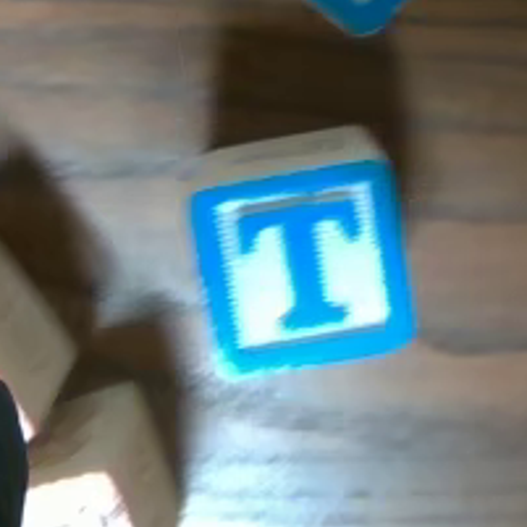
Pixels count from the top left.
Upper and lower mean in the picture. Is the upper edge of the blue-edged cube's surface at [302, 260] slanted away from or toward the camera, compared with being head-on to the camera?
toward

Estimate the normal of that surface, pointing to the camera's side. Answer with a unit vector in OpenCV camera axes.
x=-0.01, y=0.31, z=-0.95

